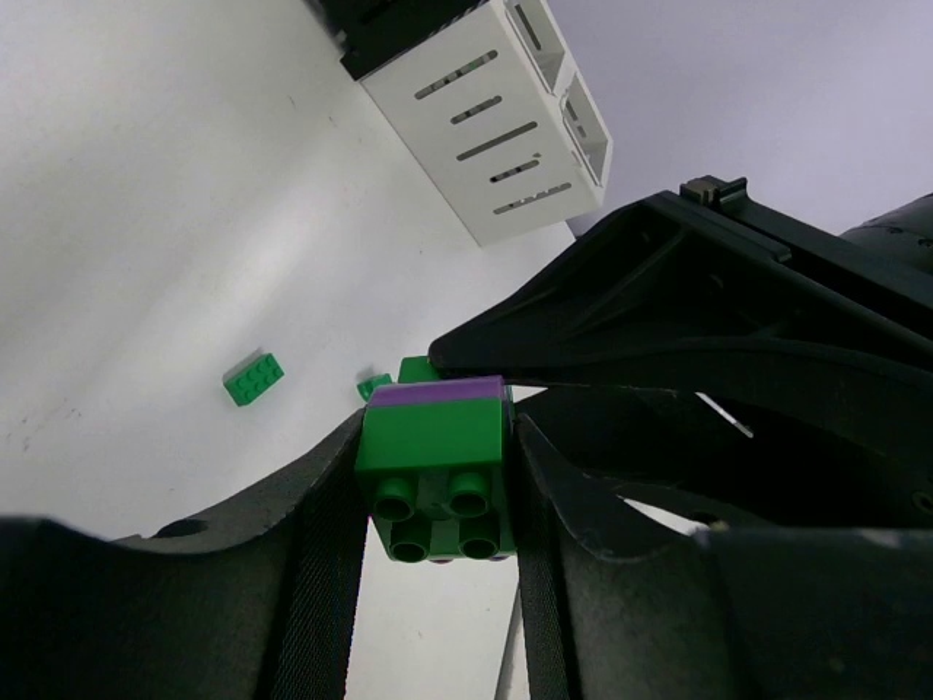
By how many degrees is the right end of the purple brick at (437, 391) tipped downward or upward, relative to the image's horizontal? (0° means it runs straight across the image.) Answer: 5 degrees upward.
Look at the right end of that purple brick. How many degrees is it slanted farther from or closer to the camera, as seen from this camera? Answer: 3 degrees closer to the camera.
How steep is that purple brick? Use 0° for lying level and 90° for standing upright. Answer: 55 degrees.
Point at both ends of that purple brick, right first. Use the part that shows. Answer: (505, 385) and (368, 397)
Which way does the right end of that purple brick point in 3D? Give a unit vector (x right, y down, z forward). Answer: [1.00, -0.09, 0.00]
